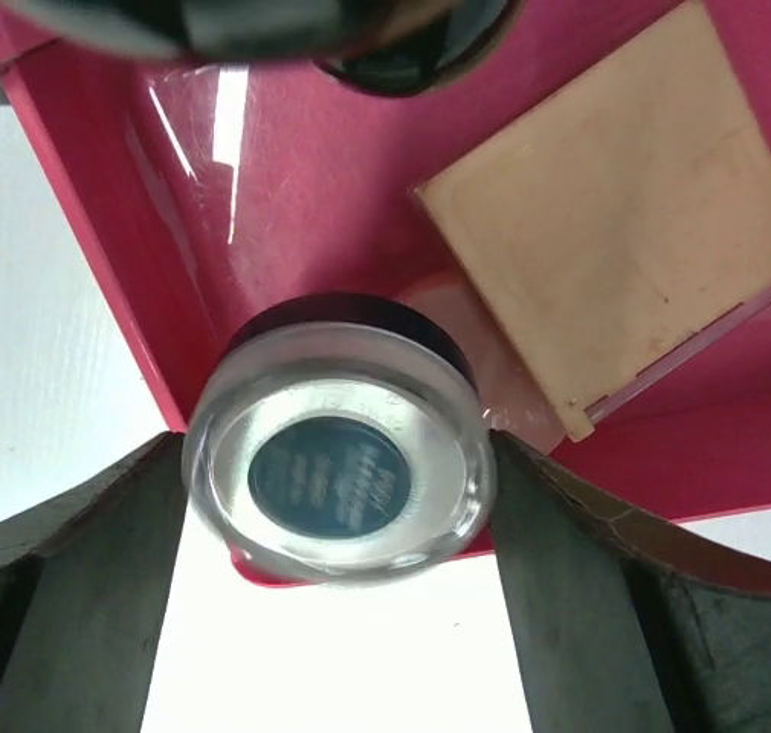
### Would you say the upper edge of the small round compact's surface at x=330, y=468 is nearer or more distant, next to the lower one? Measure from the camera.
Nearer

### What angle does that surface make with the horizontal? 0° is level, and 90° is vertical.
9°

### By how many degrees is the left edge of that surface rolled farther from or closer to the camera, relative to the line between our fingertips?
3° farther

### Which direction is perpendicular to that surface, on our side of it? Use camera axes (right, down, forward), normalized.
(0.01, 0.42, -0.91)

